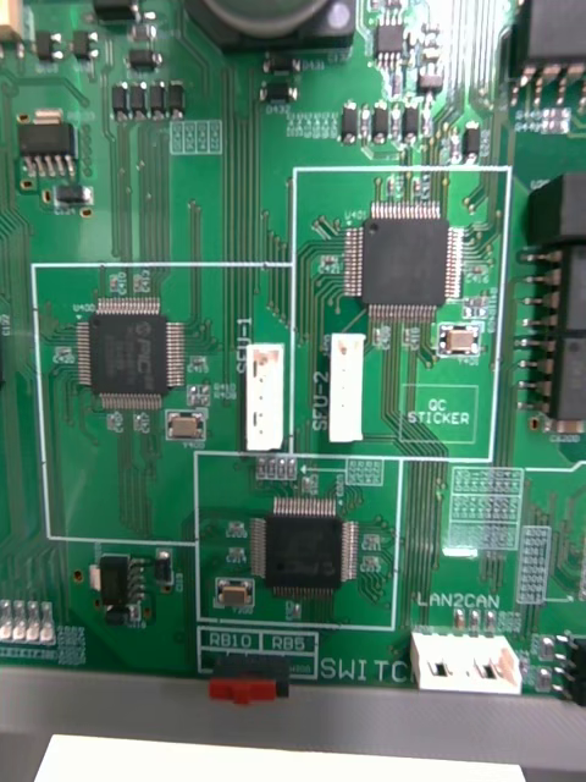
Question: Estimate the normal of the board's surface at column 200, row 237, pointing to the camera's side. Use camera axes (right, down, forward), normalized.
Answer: x=-0.06, y=0.14, z=-0.99

